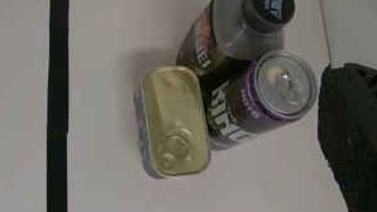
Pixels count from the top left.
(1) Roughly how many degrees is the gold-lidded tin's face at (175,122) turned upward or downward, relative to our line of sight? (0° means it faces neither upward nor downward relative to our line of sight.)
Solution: 10° upward
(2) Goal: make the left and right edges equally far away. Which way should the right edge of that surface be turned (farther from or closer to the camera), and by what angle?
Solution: turn it 13° closer to the camera
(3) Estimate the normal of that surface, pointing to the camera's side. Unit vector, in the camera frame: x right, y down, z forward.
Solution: [0.24, -0.20, -0.95]
